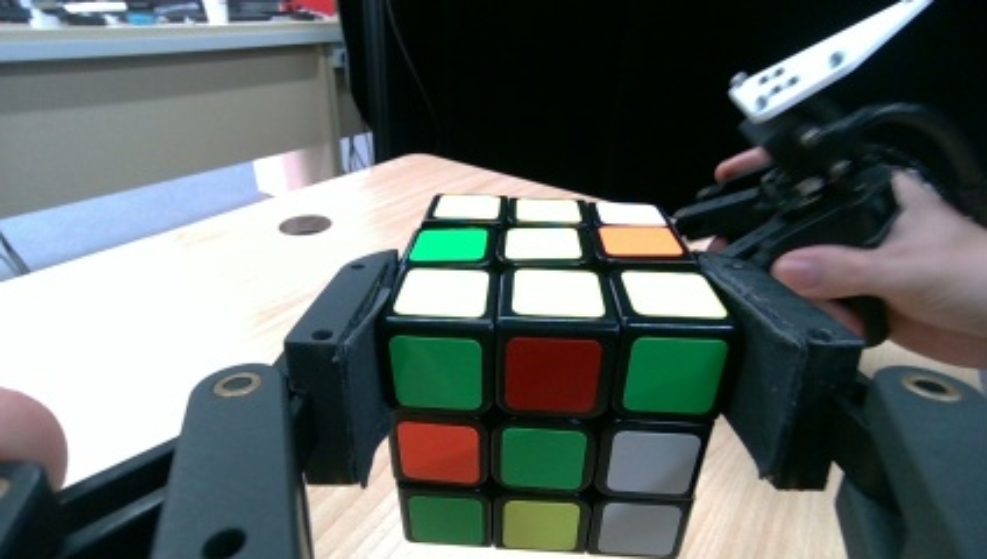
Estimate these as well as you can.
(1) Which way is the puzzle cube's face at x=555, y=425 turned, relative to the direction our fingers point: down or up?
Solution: Down.
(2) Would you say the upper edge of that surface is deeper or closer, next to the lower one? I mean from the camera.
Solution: Closer.
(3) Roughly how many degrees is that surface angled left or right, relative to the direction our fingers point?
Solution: 2° left.
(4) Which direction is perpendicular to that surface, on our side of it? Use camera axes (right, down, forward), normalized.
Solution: (-0.04, 0.45, -0.89)
